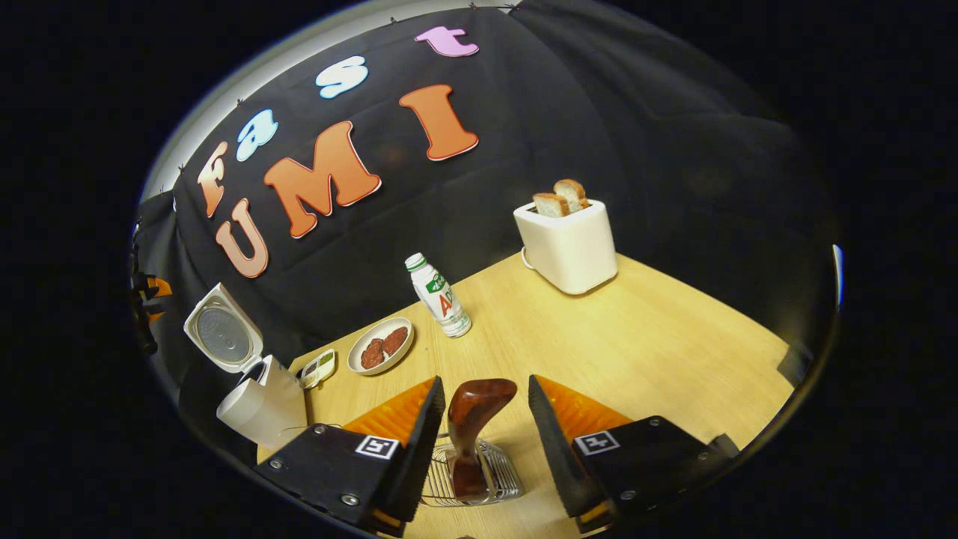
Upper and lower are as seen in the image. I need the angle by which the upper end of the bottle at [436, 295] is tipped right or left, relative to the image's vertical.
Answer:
32 degrees left
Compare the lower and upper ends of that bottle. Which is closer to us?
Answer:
the upper end
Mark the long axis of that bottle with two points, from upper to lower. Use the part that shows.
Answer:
[412, 255] and [462, 335]
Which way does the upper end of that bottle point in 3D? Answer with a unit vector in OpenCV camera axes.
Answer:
[-0.40, -0.87, -0.28]
